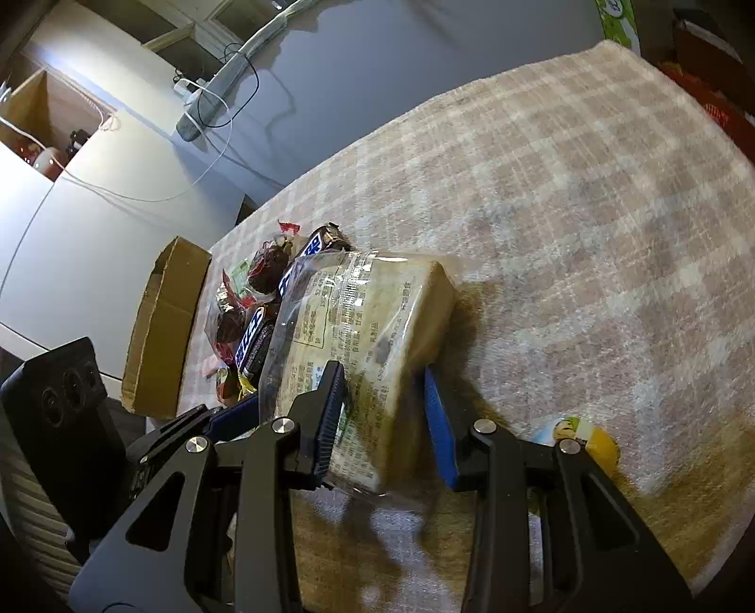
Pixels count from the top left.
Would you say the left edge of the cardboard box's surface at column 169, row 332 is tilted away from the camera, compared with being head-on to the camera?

No

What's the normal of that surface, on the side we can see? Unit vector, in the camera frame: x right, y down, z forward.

[0.88, -0.15, -0.46]

